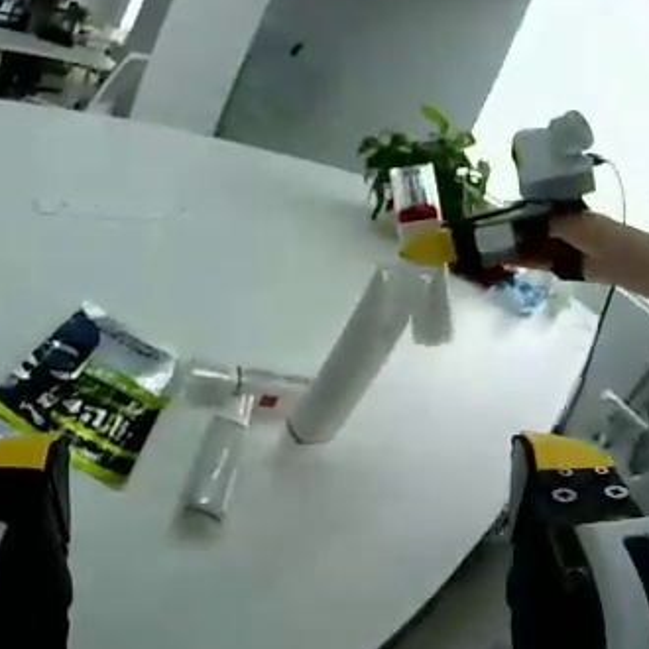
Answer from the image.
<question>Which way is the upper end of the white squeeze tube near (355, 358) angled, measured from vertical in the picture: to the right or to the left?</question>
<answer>Right.</answer>
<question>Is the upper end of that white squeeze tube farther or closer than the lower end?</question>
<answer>Closer.</answer>
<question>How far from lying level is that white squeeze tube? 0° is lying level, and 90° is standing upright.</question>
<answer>89 deg.</answer>
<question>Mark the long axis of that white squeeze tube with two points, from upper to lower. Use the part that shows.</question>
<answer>(406, 271) and (301, 443)</answer>
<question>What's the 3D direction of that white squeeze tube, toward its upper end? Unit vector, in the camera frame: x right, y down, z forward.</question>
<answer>[0.41, -0.78, -0.47]</answer>
